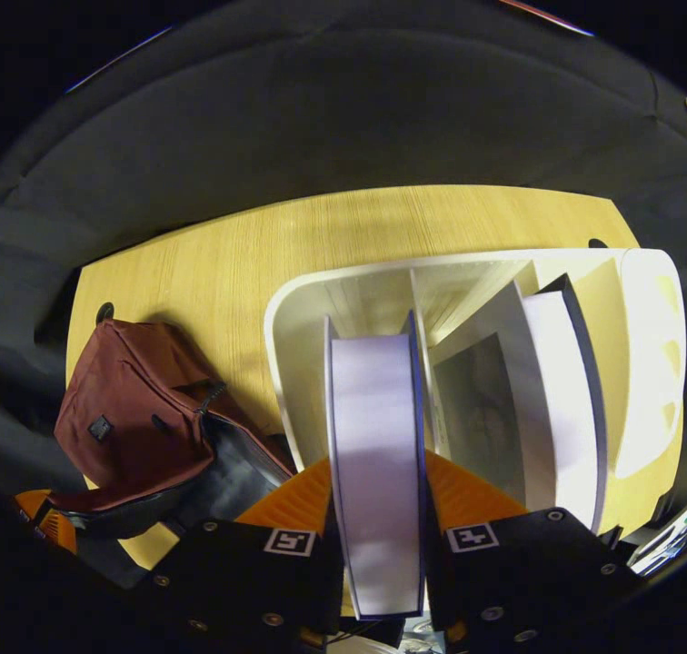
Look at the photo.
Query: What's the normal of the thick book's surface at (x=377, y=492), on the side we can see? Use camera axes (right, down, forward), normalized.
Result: (-0.06, -0.53, -0.84)
